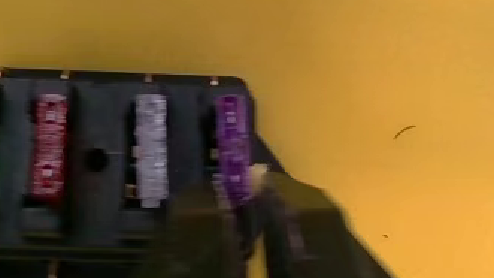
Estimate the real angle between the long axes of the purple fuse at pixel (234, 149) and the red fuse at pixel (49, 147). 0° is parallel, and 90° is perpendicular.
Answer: 11°
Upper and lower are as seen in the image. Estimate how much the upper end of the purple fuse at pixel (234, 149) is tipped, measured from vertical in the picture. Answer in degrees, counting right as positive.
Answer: -3
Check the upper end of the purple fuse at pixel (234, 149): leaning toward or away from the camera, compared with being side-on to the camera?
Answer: Away from the camera
